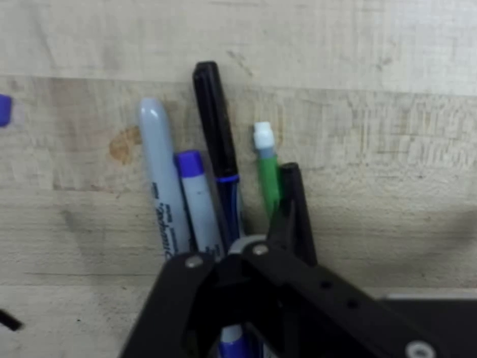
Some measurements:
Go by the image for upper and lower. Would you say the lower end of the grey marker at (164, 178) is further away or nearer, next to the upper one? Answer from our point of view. Further away
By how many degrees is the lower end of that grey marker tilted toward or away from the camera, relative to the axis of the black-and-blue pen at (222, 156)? 3 degrees toward
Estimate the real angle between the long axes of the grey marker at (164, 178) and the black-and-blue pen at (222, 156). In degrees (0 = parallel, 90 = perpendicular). 5 degrees
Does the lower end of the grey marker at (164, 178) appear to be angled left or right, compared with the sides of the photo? Right
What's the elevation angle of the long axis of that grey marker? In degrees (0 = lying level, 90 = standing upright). 4 degrees
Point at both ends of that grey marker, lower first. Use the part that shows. (178, 256) and (150, 97)
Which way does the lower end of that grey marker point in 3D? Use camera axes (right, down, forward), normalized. x=0.12, y=0.97, z=0.21
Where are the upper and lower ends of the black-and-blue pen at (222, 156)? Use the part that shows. (202, 61) and (240, 246)
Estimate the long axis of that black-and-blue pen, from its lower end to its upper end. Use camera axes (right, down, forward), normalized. x=-0.18, y=-0.94, z=-0.28
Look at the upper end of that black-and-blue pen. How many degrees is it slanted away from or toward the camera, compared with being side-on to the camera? 13 degrees toward
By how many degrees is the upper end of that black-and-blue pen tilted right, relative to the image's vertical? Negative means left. -12
